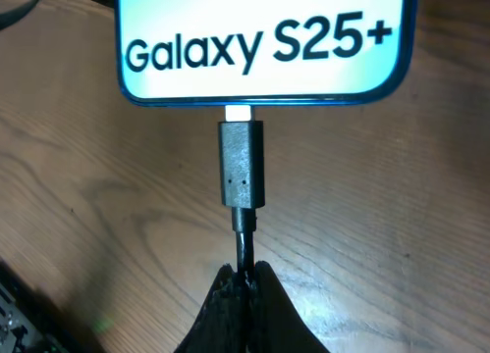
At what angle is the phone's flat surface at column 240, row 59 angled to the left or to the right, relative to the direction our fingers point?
23° left
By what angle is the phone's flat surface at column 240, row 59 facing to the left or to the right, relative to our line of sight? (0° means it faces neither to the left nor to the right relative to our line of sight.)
22° left
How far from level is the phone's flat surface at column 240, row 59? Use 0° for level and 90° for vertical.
15°
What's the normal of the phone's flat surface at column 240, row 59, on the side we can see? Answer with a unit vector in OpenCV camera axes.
(-0.36, 0.15, -0.92)
